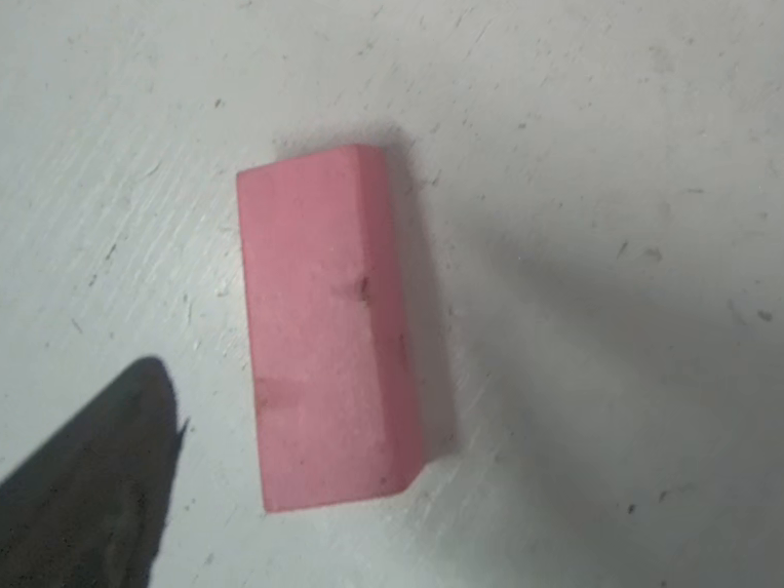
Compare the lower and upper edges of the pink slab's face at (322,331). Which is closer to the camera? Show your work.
Normal (right, down, forward): (-0.30, 0.12, -0.95)
Result: Upper
